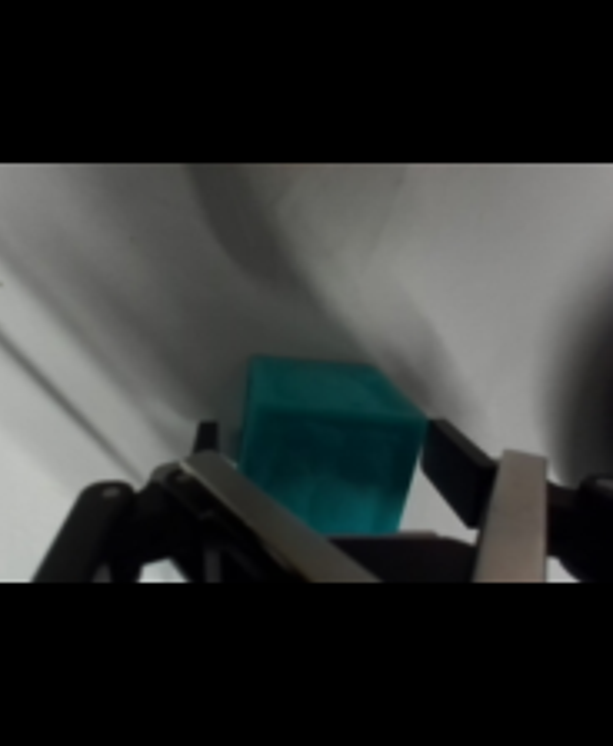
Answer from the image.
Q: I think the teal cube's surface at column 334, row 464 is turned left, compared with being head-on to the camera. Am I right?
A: Nope
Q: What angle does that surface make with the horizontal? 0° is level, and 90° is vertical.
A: 1°
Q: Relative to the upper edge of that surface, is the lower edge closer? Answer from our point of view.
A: Nope
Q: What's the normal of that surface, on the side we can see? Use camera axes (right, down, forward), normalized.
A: [0.17, 0.30, -0.94]
